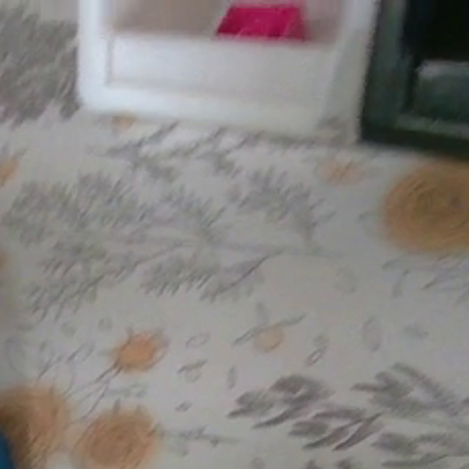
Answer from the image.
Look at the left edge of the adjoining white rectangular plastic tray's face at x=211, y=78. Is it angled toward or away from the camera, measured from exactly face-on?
away from the camera
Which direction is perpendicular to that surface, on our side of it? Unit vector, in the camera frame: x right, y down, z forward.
x=-0.50, y=0.17, z=-0.85
